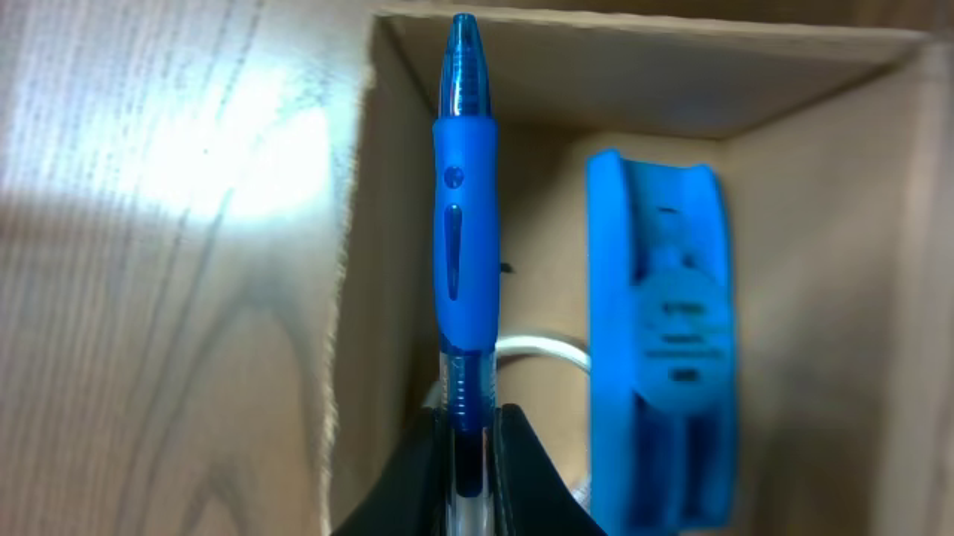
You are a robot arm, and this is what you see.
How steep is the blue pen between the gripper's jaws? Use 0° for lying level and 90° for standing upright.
4 degrees

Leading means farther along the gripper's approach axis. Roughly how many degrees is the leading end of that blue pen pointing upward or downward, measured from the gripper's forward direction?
72 degrees upward

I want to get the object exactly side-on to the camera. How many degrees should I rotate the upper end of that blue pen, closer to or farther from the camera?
turn it 7 degrees farther from the camera

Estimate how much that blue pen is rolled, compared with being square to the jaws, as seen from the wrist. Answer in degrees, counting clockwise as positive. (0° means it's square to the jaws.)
-1

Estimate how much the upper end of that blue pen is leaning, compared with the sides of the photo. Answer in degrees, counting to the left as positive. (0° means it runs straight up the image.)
1

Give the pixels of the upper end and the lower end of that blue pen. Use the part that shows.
465,14 and 471,496

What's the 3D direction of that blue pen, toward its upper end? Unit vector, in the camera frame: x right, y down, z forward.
[-0.01, -0.99, -0.12]

